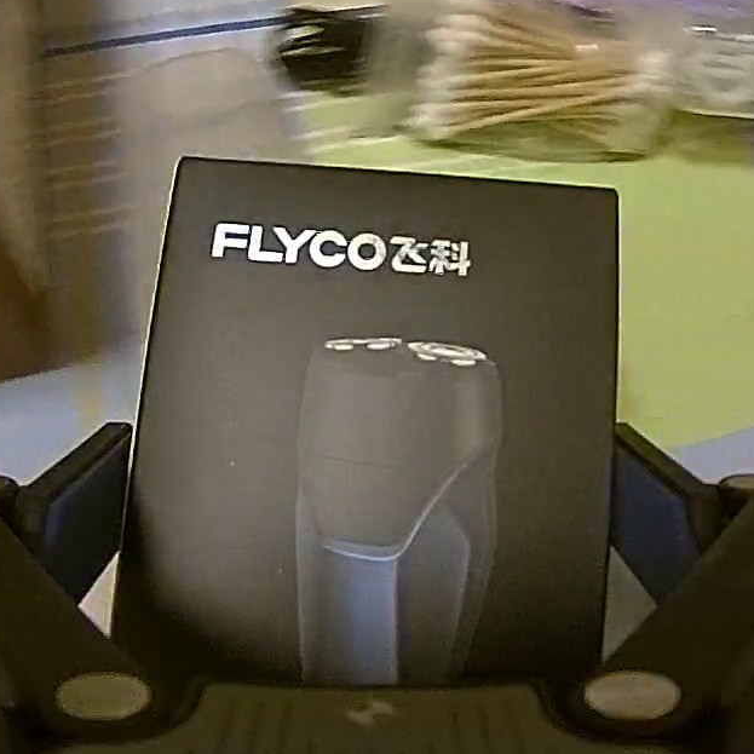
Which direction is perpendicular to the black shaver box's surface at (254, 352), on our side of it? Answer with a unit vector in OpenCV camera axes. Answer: [-0.04, -0.24, -0.97]
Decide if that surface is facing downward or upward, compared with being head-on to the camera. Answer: Up
